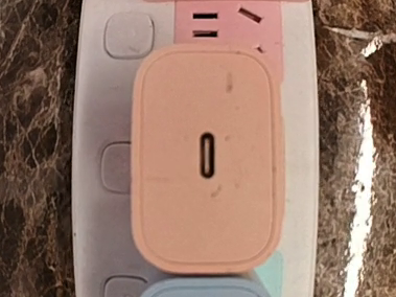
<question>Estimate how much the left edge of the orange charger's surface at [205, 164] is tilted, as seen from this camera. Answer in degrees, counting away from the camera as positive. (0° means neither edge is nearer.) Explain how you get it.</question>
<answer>Normal (right, down, forward): (0.03, -0.09, -1.00)
Result: -3</answer>
